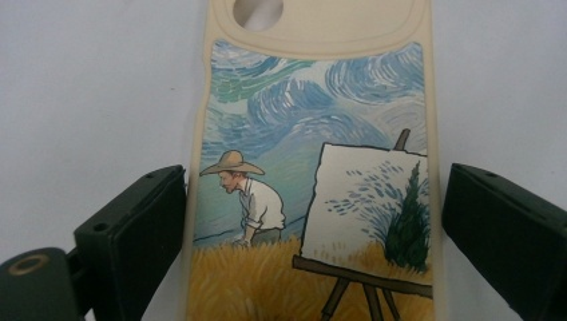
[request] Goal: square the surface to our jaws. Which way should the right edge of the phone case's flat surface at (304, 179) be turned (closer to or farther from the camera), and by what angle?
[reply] Turn it farther from the camera by 4°
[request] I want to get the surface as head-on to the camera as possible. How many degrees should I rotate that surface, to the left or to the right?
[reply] 0°
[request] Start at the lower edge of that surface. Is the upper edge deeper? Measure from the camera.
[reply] Yes
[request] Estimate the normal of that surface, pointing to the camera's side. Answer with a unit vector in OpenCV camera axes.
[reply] [-0.06, -0.24, -0.97]
